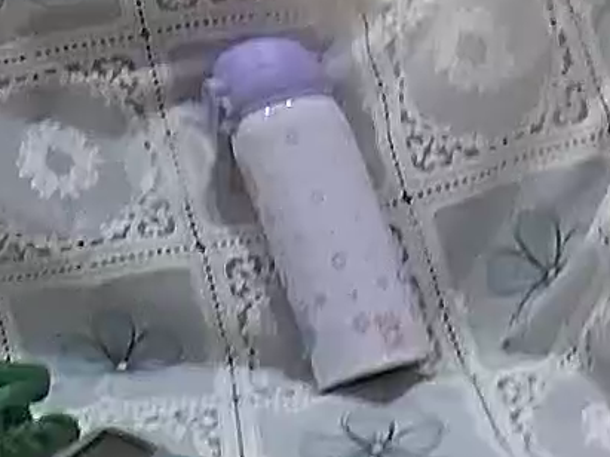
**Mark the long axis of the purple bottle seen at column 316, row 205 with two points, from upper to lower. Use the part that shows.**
column 252, row 38 and column 374, row 375

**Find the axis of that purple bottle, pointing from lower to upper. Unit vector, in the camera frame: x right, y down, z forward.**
[-0.30, -0.93, 0.22]

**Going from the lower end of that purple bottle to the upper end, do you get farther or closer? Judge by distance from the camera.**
Farther

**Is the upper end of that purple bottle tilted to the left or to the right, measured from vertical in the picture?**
Left

